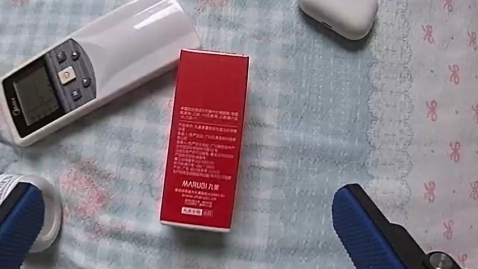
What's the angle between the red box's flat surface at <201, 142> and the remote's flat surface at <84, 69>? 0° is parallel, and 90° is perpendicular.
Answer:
2°
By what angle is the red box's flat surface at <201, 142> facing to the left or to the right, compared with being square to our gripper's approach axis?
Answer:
to the left by 6°
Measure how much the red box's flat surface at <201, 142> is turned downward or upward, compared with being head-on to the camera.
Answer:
0°
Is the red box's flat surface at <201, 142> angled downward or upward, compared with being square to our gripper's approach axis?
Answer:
upward
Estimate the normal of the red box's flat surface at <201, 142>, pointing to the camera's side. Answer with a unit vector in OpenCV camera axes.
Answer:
[0.06, -0.02, -1.00]
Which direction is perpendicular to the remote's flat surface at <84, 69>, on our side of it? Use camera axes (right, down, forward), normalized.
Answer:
[0.03, -0.01, -1.00]
